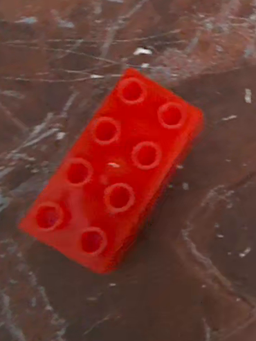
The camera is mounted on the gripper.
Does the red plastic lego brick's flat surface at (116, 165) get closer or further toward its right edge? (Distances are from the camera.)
closer

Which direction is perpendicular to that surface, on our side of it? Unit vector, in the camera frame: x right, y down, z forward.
x=-0.19, y=-0.15, z=-0.97

